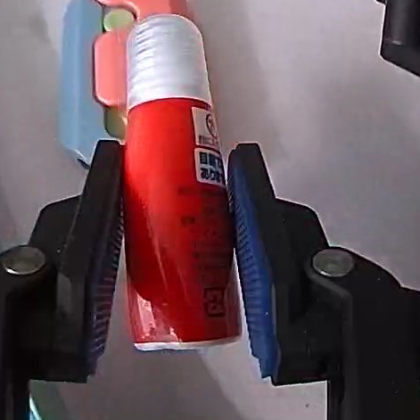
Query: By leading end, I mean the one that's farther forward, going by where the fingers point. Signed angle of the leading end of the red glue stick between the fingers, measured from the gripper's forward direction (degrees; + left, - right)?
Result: 6
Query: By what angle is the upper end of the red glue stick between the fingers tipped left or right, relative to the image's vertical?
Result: 5 degrees left
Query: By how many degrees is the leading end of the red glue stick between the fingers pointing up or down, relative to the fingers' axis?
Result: 36 degrees up
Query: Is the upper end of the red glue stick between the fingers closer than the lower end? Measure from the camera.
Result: Nope
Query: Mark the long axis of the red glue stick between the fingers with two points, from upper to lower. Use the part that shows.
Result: (157, 14) and (189, 349)
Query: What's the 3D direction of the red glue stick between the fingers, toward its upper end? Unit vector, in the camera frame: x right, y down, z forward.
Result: [-0.12, -0.94, 0.31]
